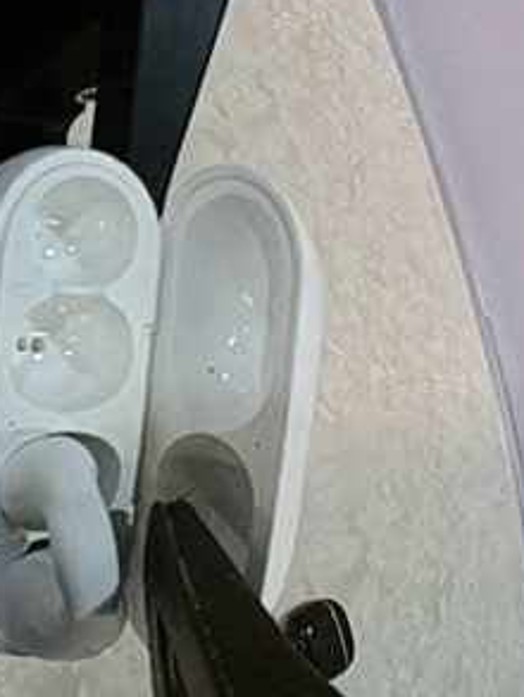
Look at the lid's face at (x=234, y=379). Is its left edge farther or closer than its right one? farther
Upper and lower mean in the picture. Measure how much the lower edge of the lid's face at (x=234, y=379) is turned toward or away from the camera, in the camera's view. away by 2°
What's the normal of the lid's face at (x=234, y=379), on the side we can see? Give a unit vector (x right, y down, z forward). x=-0.55, y=0.01, z=-0.84
